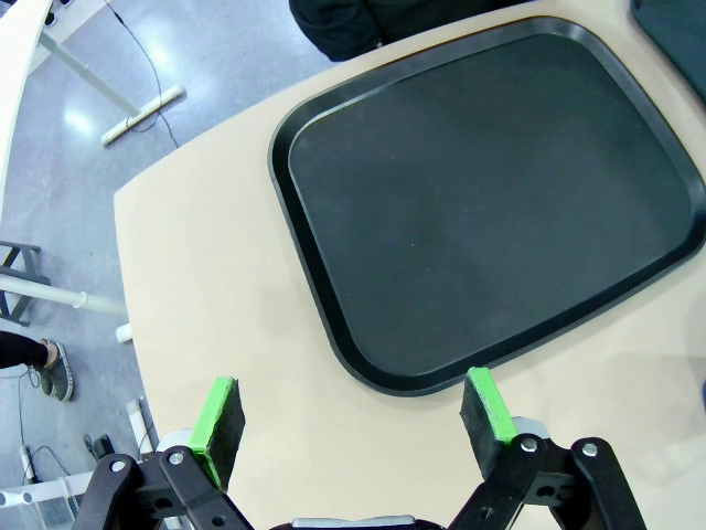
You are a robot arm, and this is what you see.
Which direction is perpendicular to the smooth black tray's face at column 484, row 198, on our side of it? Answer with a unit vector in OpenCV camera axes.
(-0.21, -0.23, -0.95)
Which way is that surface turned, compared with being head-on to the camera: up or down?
up
